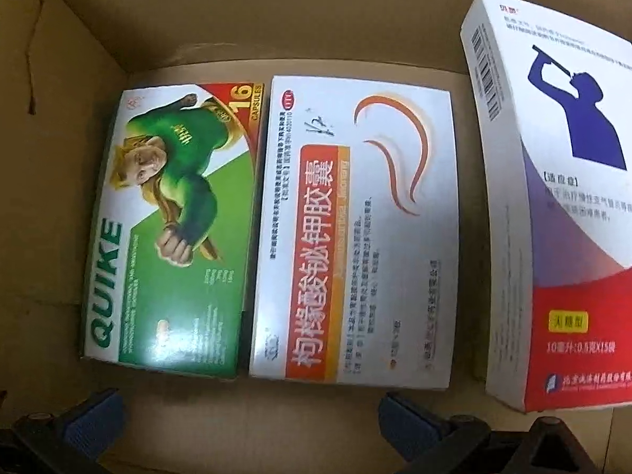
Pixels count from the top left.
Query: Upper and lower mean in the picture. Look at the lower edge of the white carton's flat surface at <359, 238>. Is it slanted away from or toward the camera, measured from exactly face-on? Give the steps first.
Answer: Normal (right, down, forward): (-0.02, -0.19, -0.98)
Result: Toward
